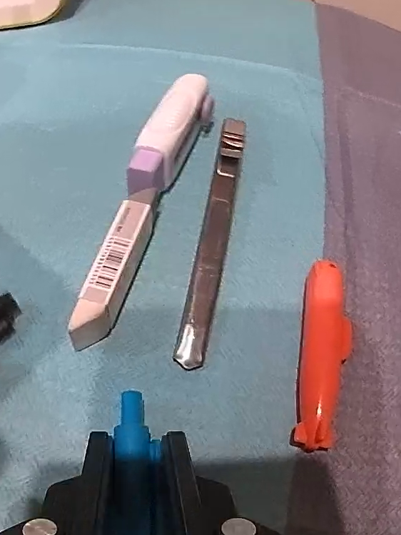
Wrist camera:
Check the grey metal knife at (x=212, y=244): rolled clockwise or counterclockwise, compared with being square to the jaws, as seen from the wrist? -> CW
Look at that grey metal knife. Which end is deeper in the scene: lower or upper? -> upper
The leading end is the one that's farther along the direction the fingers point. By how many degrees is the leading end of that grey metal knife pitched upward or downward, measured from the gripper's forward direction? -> 51 deg up
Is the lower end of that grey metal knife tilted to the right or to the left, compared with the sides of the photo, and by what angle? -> 11 deg left
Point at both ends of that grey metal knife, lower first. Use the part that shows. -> (x=185, y=369) and (x=235, y=119)
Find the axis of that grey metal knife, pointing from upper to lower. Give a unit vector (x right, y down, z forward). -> x=-0.18, y=0.82, z=-0.55
